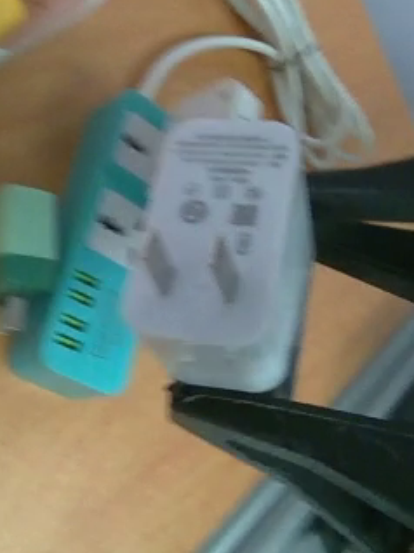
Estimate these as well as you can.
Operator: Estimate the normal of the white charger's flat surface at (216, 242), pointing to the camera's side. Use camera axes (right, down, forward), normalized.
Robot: (-0.16, -0.42, -0.90)
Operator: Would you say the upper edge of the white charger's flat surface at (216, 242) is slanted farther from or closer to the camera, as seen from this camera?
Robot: farther from the camera
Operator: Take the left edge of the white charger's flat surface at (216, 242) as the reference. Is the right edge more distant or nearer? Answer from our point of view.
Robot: nearer
